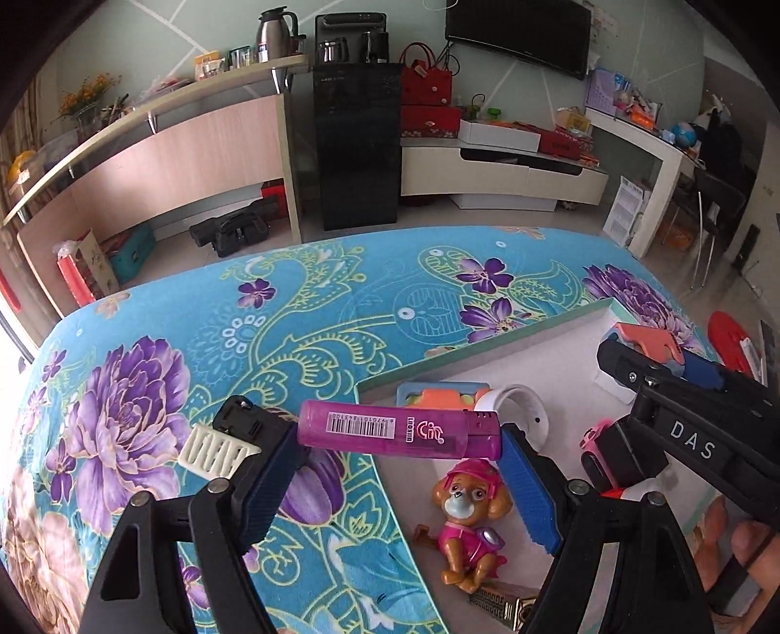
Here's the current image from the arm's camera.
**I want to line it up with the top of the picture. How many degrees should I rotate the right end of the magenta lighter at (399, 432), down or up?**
Turn it 5 deg up.

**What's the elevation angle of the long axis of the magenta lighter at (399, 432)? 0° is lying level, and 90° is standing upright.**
4 deg.

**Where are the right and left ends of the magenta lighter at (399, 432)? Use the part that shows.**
(501, 437) and (298, 420)

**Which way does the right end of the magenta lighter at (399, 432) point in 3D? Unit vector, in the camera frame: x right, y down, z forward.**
x=0.99, y=0.10, z=0.00

